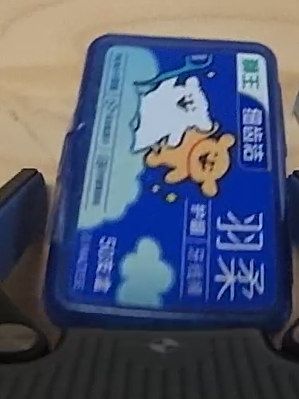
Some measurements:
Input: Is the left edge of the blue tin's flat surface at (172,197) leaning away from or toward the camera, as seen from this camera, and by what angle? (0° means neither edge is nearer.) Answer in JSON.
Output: {"direction": "toward", "degrees": 2}
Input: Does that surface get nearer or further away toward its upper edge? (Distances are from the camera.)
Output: Further away
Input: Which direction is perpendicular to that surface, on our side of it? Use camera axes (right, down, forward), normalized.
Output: (-0.01, -0.48, -0.88)
